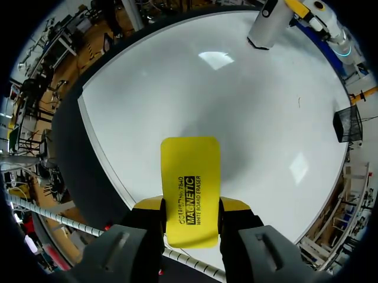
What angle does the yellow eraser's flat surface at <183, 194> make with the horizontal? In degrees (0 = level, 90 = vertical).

4 degrees

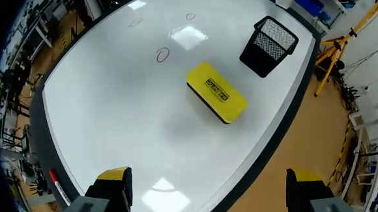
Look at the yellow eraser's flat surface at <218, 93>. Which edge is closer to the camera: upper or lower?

Lower

